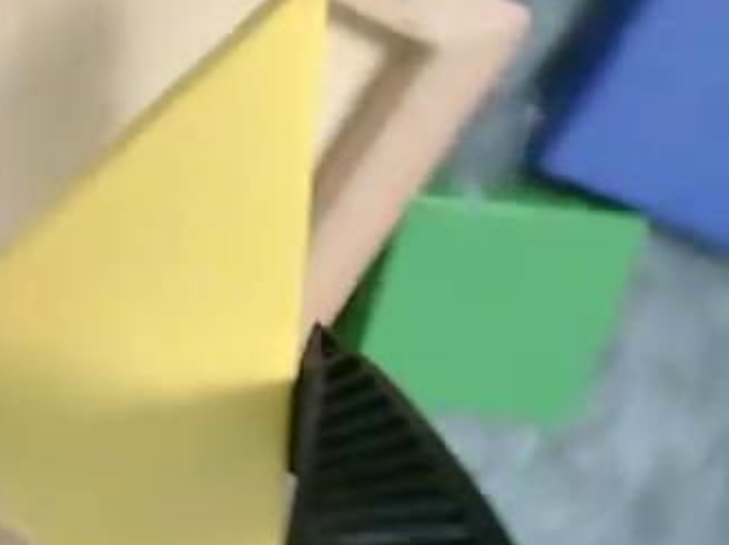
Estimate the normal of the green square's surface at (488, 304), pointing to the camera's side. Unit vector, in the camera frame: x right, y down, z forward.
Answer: [0.24, 0.58, -0.78]
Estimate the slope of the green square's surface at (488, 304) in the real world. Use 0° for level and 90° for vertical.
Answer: 1 degree
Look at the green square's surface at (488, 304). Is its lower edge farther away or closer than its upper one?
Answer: farther away
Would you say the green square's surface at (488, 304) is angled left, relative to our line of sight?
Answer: no
